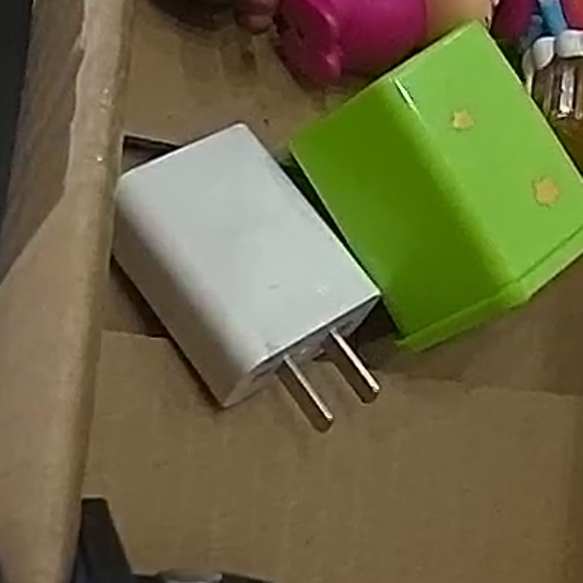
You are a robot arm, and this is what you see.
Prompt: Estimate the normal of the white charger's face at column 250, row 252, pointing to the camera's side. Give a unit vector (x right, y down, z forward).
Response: x=0.27, y=-0.30, z=-0.92

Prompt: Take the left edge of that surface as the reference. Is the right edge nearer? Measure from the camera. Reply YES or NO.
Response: NO

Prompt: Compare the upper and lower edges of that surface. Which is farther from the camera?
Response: the upper edge

